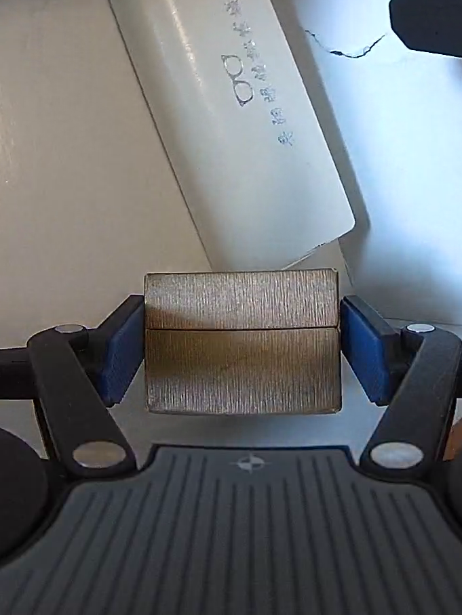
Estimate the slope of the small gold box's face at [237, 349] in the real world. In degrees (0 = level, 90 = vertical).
37°
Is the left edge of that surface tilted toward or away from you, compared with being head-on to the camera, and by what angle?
7° away
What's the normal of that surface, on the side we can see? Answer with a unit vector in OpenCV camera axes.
x=-0.14, y=-0.05, z=-0.99
